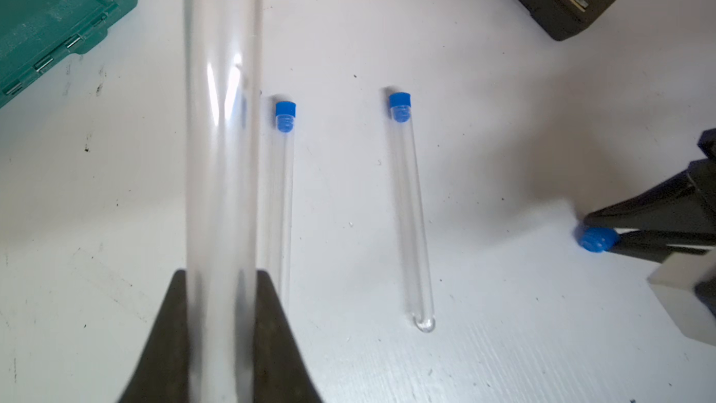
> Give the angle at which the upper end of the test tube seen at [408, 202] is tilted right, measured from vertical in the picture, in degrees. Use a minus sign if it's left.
-6
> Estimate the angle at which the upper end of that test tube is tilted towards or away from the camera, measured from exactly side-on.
away by 7 deg
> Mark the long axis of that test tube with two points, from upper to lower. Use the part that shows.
[396, 92] and [423, 331]
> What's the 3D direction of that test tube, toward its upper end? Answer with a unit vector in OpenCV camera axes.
(-0.01, -0.99, 0.12)
